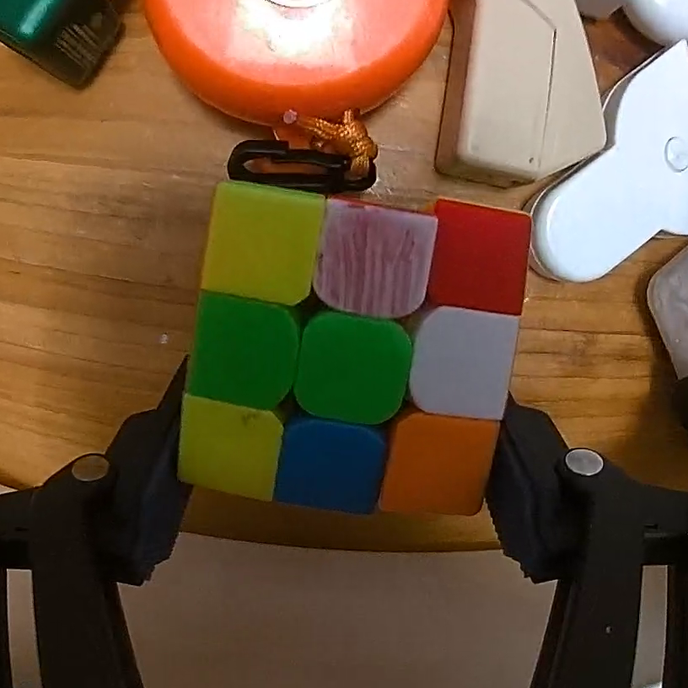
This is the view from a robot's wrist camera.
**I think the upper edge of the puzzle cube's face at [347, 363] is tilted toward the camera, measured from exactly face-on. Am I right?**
Yes

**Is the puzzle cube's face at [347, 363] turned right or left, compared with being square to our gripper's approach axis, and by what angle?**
1 degree left

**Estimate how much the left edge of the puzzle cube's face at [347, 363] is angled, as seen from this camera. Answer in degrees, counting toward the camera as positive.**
1

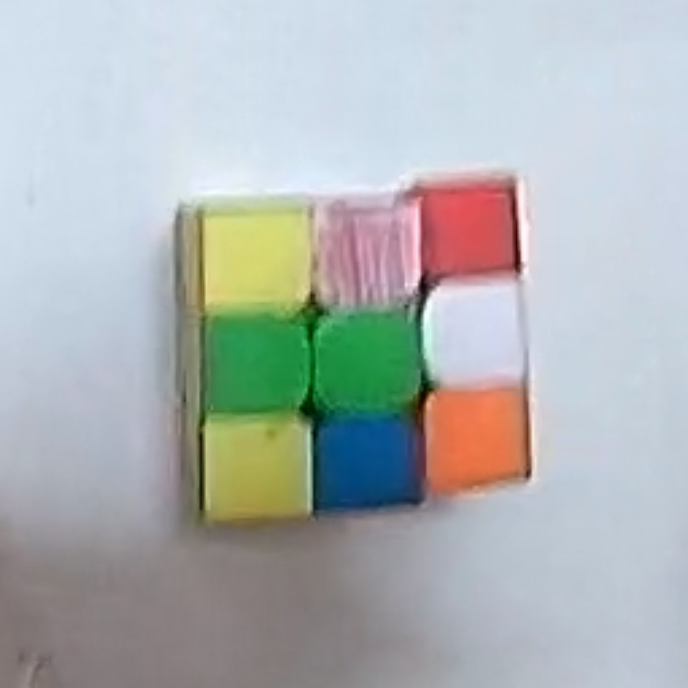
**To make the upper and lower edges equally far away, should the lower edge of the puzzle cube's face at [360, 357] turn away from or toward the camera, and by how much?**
Turn it 4 degrees toward the camera

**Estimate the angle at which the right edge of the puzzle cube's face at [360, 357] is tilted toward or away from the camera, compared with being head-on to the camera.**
9 degrees away from the camera

